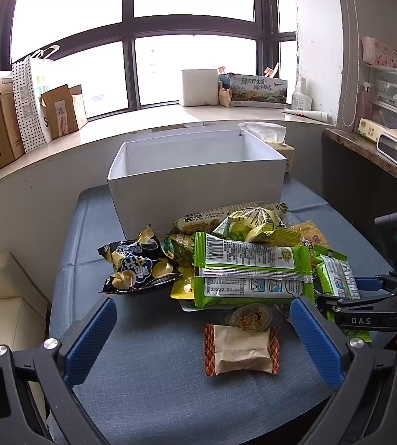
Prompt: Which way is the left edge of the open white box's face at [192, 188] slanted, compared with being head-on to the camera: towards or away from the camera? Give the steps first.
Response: Normal (right, down, forward): x=0.19, y=0.61, z=-0.77
Result: towards

